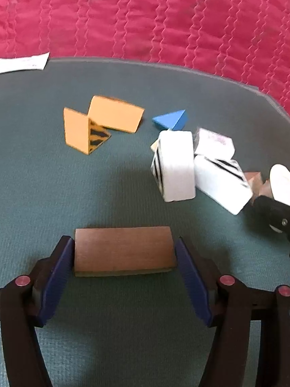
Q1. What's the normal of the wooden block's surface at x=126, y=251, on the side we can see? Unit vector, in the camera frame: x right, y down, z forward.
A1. (0.13, -0.54, -0.83)

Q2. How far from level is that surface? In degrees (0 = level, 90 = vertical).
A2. 8°

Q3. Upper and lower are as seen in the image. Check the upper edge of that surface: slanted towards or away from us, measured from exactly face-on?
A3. away from us

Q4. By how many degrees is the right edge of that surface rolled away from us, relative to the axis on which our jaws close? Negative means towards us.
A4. 2

